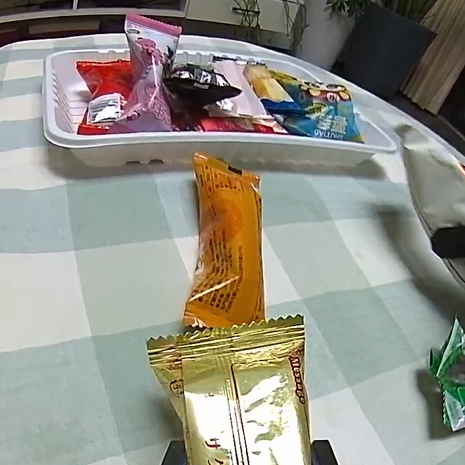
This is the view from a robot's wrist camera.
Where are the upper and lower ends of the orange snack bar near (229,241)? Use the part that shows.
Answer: (230,155) and (228,327)
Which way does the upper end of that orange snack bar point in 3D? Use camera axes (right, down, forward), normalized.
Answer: x=0.00, y=-0.75, z=0.66
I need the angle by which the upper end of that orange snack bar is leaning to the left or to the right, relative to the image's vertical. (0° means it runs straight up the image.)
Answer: 0 deg.
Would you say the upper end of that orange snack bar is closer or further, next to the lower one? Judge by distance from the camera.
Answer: Further.
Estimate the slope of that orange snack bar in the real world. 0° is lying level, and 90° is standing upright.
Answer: 8 deg.
